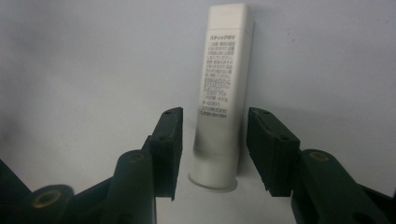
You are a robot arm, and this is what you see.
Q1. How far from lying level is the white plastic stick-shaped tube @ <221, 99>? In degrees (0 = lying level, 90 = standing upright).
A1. 2°

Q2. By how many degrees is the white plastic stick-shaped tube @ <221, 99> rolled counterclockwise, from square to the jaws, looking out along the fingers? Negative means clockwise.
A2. -5

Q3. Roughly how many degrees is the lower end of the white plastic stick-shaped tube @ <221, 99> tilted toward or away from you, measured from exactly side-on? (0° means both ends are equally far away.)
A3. away by 1°

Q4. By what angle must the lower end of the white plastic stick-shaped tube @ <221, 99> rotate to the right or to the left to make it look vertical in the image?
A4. turn it right by 6°

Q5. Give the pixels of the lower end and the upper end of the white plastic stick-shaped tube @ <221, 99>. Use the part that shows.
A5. <211, 190> and <231, 3>

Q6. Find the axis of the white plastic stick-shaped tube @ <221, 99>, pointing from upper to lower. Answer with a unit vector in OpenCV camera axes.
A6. [-0.09, 0.99, 0.08]

